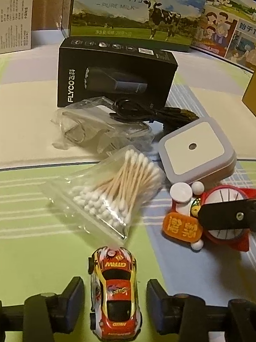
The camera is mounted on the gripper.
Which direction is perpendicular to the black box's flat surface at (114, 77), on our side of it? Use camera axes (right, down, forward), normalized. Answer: x=0.01, y=0.68, z=-0.74
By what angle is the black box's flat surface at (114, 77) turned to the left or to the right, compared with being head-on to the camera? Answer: left by 2°
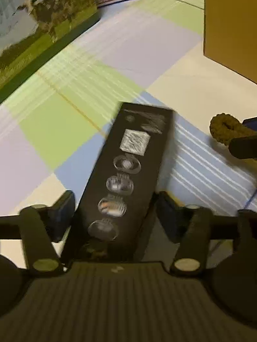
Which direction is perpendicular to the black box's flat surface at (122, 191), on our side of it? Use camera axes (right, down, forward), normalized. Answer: x=-0.08, y=-0.37, z=-0.92
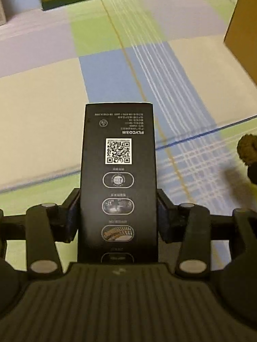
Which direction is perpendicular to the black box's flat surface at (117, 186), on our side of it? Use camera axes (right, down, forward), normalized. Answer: x=0.03, y=-0.28, z=-0.96
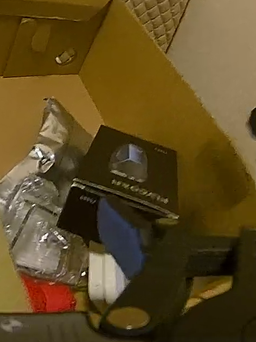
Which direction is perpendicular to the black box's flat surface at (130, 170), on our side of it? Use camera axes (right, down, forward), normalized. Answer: x=0.35, y=-0.84, z=-0.42
